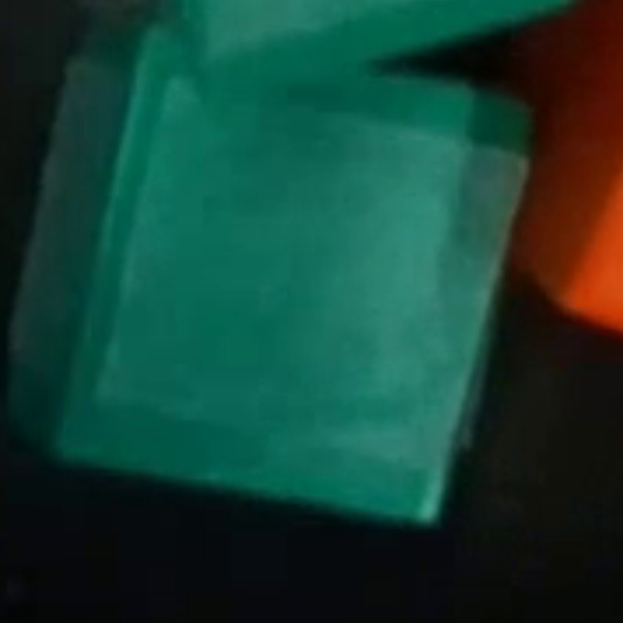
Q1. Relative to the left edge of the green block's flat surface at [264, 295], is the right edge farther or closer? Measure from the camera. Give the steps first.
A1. Normal (right, down, forward): [0.19, 0.34, -0.92]
Result: farther

